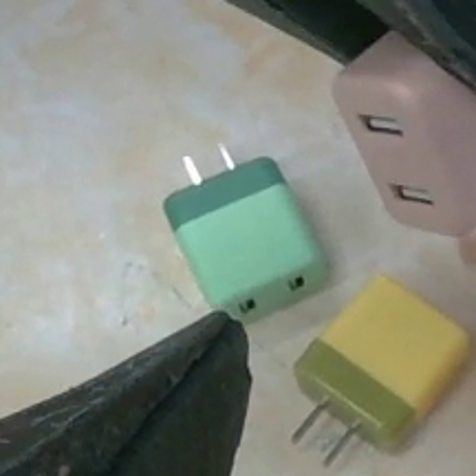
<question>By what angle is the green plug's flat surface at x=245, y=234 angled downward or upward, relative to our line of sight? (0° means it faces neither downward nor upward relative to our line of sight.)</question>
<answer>21 degrees up</answer>
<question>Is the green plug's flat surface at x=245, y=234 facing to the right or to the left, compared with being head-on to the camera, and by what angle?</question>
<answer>9 degrees left</answer>
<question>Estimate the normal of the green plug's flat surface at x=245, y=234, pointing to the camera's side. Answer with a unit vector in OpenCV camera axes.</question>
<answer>(-0.15, -0.36, -0.92)</answer>
